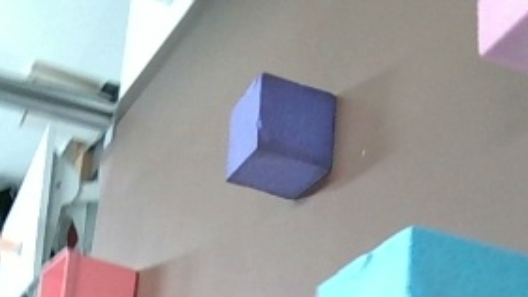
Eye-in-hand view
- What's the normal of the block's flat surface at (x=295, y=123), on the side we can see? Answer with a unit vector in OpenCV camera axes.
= [0.44, -0.39, -0.81]
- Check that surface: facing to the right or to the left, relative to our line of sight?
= right
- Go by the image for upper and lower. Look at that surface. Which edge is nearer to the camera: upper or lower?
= lower
